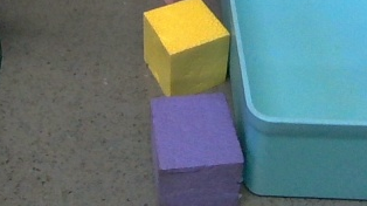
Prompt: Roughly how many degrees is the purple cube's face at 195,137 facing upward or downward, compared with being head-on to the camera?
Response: 35° upward

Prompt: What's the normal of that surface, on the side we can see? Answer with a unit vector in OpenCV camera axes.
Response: (0.04, -0.62, -0.78)

